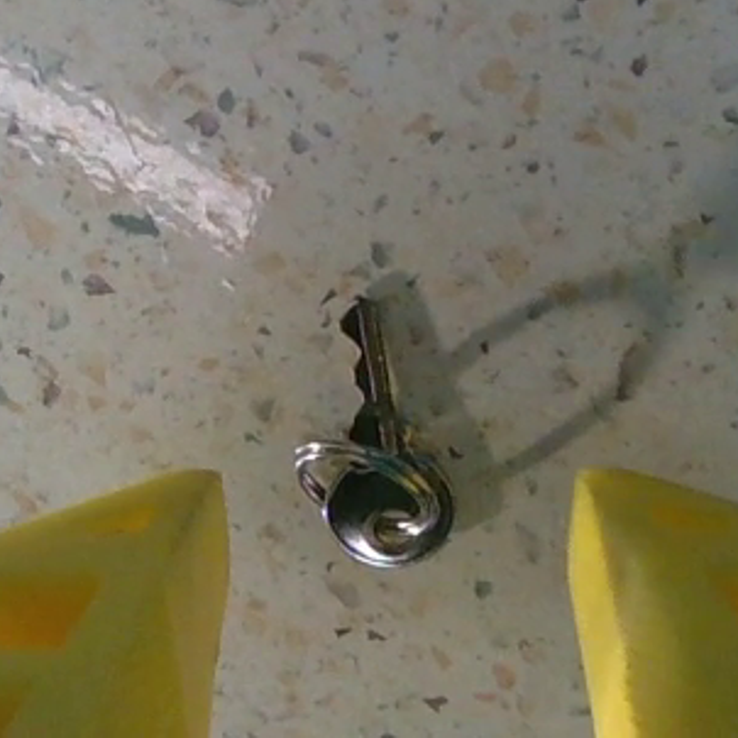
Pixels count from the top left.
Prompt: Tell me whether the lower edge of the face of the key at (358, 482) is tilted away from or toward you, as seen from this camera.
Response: away from me

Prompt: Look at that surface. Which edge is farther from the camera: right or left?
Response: the left edge

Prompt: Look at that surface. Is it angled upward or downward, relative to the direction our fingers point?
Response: upward

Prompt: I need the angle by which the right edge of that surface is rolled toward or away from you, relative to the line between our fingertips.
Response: toward me by 12 deg

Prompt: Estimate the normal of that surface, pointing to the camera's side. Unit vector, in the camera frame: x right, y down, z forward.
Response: (-0.23, 0.36, -0.90)

